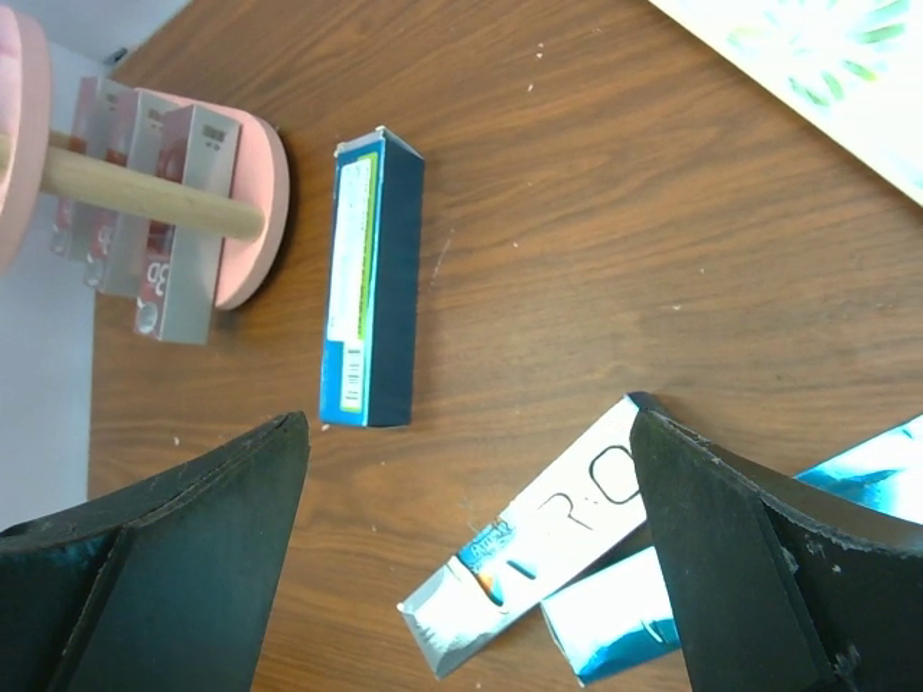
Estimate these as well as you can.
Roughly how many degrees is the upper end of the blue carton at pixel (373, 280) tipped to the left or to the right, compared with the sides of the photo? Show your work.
Ends: upper (383, 127); lower (364, 426)
Result: 4 degrees right
